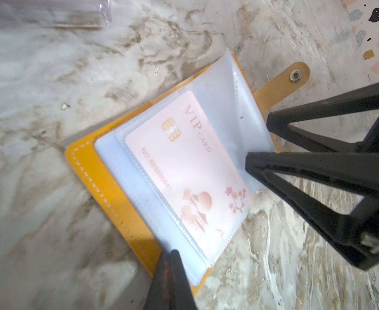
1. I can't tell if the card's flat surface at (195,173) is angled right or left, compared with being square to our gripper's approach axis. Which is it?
Right.
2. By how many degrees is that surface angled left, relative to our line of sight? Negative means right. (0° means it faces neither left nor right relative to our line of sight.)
-37
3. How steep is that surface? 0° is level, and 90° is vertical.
3 degrees.
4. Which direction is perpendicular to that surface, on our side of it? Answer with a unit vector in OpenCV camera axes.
(0.57, -0.17, -0.80)
